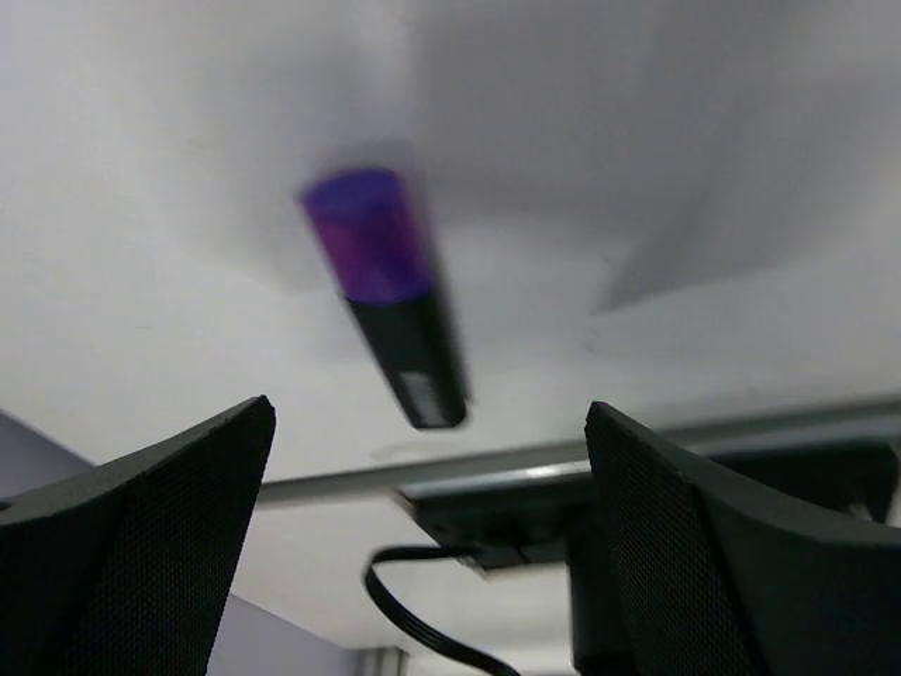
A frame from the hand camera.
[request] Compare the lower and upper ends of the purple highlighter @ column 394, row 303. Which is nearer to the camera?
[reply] Upper.
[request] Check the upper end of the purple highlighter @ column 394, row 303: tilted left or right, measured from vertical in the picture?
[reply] Left.
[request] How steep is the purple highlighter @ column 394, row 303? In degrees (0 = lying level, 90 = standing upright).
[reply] 1°.
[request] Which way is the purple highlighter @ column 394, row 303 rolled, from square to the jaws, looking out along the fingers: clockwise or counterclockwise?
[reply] Counterclockwise.
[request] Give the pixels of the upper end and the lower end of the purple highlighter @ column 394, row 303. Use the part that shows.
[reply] column 344, row 171 and column 443, row 430
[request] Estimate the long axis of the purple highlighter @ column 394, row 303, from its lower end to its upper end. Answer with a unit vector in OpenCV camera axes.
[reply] (-0.18, -0.63, -0.76)
